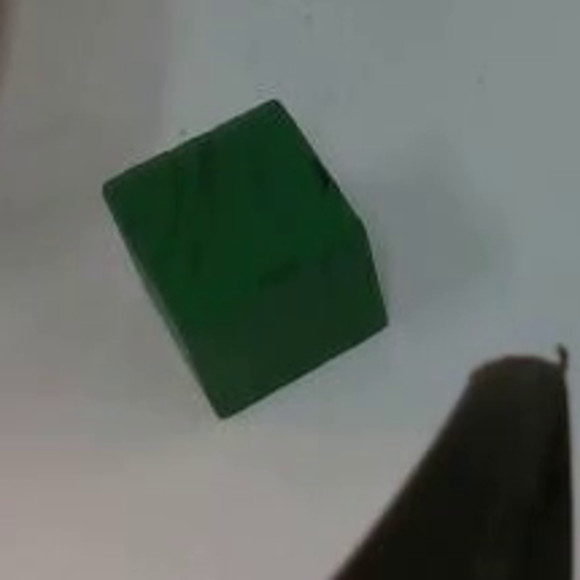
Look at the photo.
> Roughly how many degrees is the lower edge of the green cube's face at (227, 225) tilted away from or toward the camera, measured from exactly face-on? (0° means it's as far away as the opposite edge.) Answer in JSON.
{"direction": "toward", "degrees": 33}
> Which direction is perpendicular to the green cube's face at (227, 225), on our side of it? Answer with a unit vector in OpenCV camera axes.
x=-0.19, y=-0.49, z=-0.85
